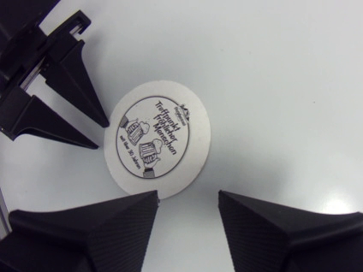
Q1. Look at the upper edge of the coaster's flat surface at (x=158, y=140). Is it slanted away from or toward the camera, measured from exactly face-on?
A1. away

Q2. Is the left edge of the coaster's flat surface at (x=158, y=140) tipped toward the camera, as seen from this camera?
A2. no

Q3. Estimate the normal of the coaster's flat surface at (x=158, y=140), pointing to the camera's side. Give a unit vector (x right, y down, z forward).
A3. x=-0.33, y=-0.17, z=-0.93

